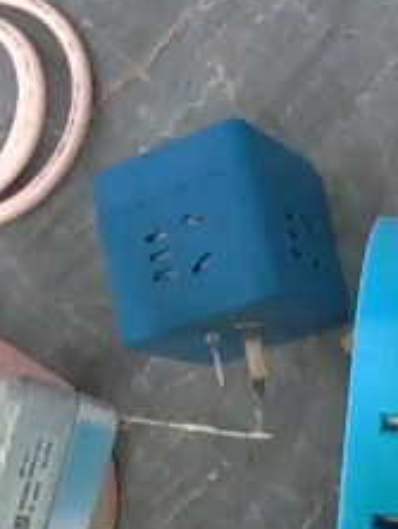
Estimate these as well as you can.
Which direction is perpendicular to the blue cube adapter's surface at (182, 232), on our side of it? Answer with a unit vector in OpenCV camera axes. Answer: x=-0.53, y=-0.17, z=-0.83
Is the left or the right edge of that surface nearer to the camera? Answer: The right edge.
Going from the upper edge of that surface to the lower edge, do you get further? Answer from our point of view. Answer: Nope.
